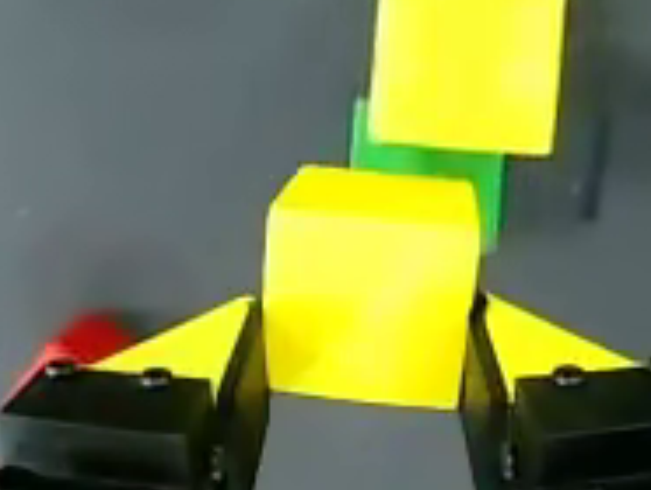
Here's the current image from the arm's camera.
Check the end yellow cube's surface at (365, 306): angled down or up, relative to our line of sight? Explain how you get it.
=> Normal (right, down, forward): x=-0.13, y=0.30, z=-0.95
Result: Down
